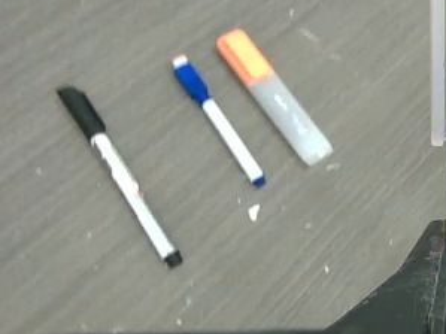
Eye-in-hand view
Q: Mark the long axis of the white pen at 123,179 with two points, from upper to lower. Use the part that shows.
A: 68,85 and 175,266
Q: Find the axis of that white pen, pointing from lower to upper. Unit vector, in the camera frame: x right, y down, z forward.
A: x=-0.47, y=-0.82, z=0.34
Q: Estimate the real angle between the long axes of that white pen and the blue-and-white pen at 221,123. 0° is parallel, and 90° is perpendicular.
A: 3°
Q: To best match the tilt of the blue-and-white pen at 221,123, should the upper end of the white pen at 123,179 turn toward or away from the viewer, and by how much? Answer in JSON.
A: {"turn": "toward", "degrees": 1}
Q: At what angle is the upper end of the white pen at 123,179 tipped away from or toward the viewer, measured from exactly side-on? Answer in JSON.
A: {"direction": "away", "degrees": 23}
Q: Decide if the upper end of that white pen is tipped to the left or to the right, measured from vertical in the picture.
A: Left
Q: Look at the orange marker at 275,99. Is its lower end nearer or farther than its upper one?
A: Nearer
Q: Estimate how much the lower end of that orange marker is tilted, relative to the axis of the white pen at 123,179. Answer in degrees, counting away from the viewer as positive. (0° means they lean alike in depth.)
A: 3
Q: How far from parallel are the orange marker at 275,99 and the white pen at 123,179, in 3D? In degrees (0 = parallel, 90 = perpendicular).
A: 6°
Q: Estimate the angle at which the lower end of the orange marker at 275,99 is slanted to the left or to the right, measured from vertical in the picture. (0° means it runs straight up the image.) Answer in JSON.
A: {"direction": "right", "degrees": 38}
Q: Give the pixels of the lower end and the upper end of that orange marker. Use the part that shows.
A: 323,159 and 224,34
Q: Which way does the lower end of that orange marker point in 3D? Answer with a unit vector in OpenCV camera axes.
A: x=0.55, y=0.77, z=-0.31
